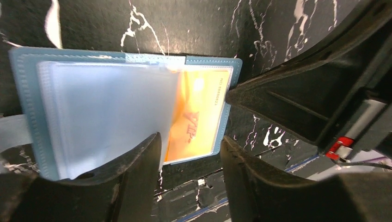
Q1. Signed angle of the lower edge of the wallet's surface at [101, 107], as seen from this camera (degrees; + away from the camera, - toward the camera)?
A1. 26

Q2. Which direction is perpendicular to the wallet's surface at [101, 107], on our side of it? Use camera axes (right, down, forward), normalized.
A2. x=0.44, y=0.45, z=-0.78

